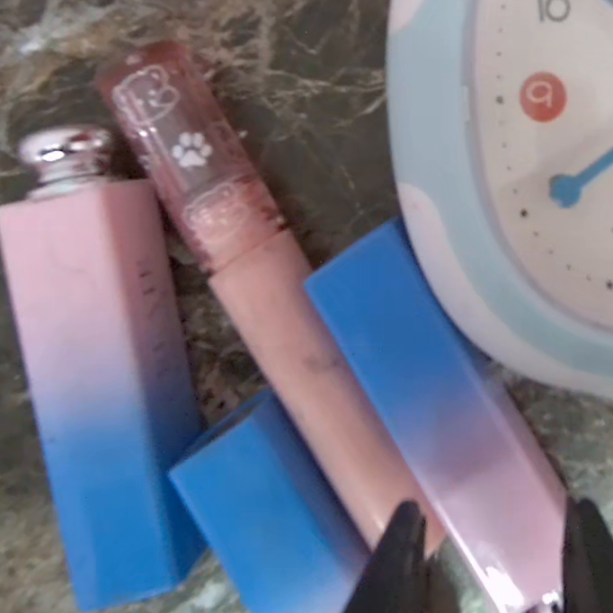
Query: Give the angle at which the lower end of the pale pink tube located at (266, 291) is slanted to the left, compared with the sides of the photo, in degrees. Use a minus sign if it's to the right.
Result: -28
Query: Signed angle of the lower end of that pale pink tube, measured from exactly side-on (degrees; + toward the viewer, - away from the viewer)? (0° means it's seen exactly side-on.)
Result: 0
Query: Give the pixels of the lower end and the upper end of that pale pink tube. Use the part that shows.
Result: (397, 536) and (136, 49)
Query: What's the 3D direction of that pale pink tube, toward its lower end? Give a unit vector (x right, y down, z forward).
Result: (0.51, 0.86, 0.05)
